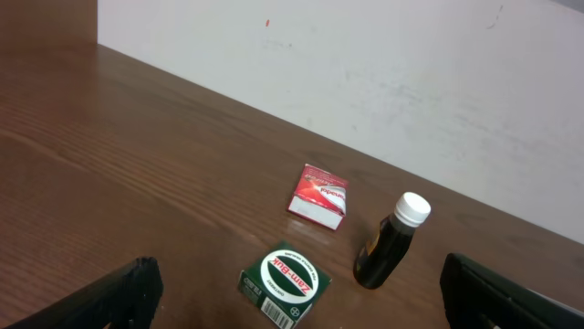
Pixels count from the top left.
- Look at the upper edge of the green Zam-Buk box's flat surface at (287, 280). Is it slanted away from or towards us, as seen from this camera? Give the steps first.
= Normal (right, down, forward): x=0.30, y=-0.80, z=-0.52
Result: Away from us
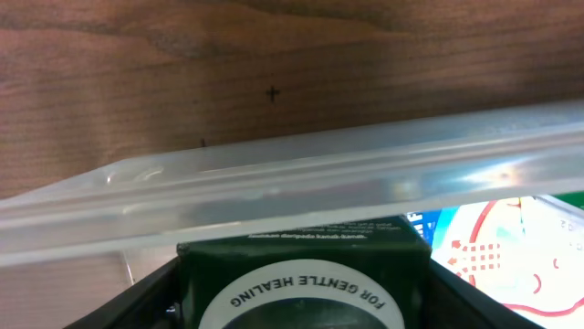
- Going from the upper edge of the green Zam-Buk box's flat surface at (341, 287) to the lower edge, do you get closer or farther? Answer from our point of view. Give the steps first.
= Normal (right, down, forward): x=0.04, y=0.16, z=-0.99
Result: Farther
